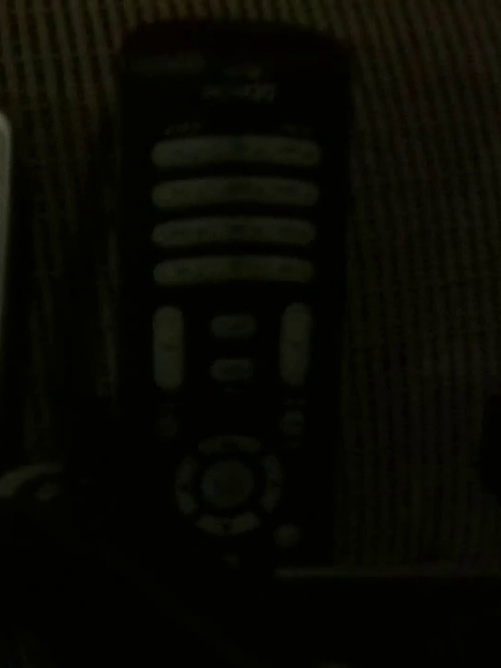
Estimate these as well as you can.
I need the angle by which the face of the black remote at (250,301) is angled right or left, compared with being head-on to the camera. 7 degrees right
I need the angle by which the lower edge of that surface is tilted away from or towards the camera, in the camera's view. 2 degrees away
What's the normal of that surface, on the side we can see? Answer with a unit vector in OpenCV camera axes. x=0.12, y=0.08, z=-0.99
